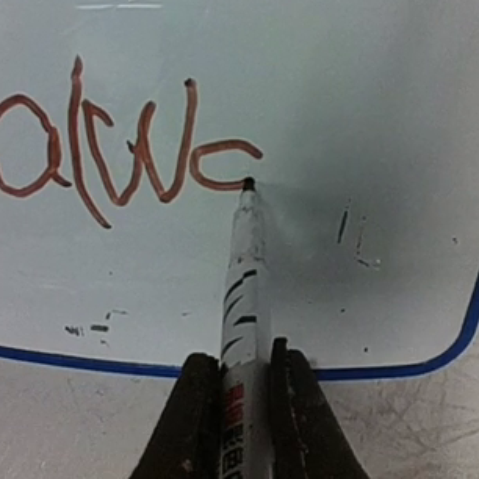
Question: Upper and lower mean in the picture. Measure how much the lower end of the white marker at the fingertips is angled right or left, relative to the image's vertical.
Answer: Left by 1°

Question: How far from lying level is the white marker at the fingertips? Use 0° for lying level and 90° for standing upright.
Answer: 31°

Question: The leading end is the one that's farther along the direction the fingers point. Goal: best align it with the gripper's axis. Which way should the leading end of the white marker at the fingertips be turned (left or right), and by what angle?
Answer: Turn it left by 1°

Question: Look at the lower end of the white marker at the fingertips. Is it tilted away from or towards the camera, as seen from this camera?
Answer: Towards

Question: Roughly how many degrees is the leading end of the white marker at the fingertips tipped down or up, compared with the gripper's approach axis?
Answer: Down by 6°

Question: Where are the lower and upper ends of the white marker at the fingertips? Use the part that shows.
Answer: (243, 478) and (248, 179)

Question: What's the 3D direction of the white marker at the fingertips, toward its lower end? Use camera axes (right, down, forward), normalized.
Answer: [-0.02, 0.56, -0.82]

